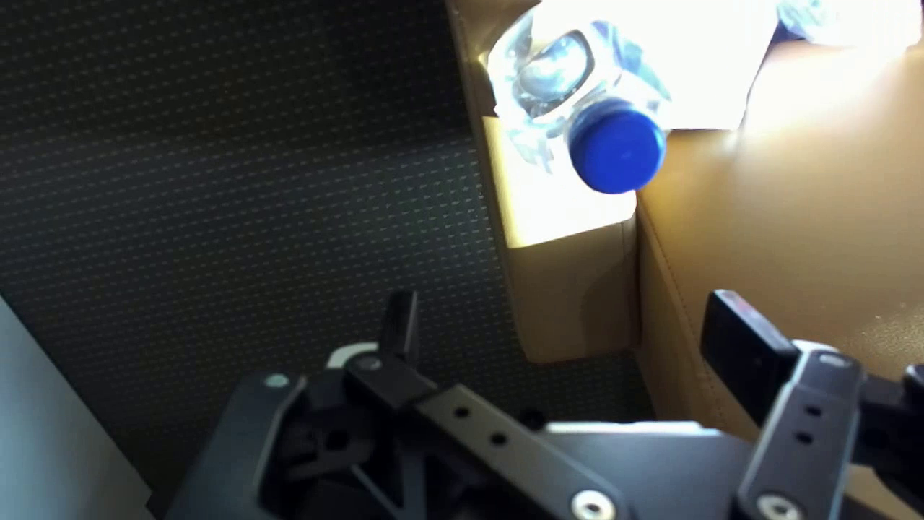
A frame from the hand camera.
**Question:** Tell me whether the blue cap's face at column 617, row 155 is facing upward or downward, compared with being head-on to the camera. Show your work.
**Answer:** Normal (right, down, forward): [-0.02, 0.43, -0.90]
Result: Down

